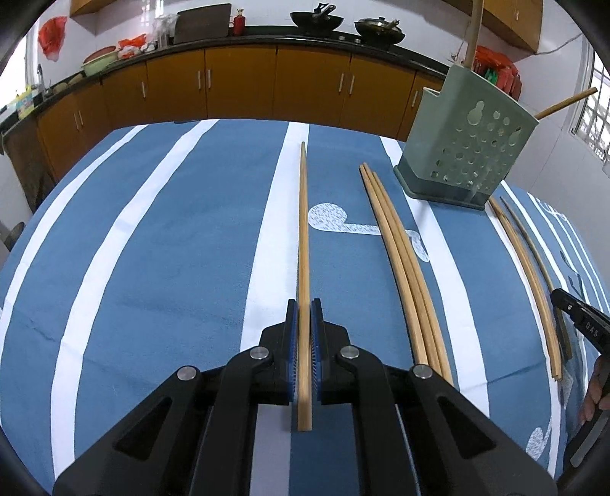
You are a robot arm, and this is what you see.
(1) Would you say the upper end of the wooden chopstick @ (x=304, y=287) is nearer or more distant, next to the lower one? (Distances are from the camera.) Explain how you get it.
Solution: Ends: upper (x=302, y=142); lower (x=306, y=431)
Axis, lower to upper (right, down, forward): [-0.01, -0.78, 0.63]
Result: More distant.
